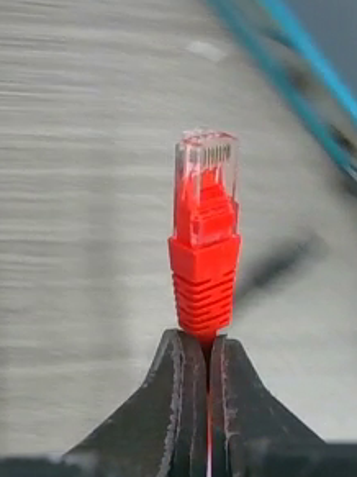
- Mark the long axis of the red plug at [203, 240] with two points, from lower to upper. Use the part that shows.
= [202, 348] and [204, 132]
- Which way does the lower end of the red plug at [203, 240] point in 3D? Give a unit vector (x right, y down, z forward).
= (0.00, 0.95, 0.32)
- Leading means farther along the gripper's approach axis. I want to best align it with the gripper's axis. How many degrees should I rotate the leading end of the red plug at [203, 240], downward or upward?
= Turn it 61° downward
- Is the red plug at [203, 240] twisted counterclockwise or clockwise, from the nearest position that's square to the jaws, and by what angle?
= 1° clockwise
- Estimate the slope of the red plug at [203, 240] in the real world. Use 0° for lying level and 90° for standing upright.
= 30°
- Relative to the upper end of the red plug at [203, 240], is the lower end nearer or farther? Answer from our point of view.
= Farther
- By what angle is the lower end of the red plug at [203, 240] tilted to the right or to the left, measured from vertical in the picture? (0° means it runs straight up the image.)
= 1° to the left
